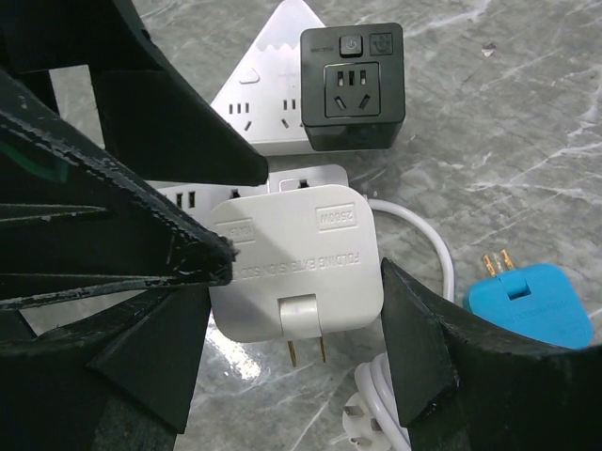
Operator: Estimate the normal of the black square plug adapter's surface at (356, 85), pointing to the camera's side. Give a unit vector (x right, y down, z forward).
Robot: [-0.12, -0.05, -0.99]
